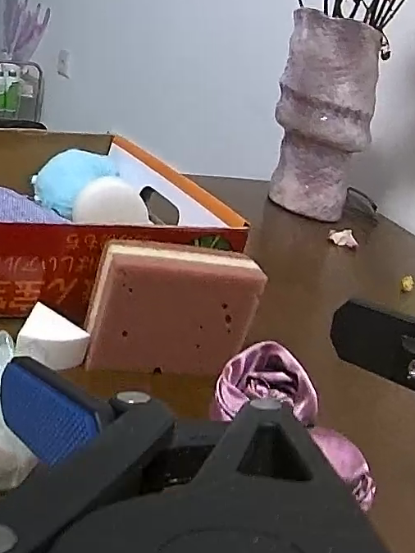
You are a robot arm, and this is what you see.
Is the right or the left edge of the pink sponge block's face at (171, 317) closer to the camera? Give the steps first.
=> Normal (right, down, forward): x=0.38, y=0.44, z=-0.82
Result: Left
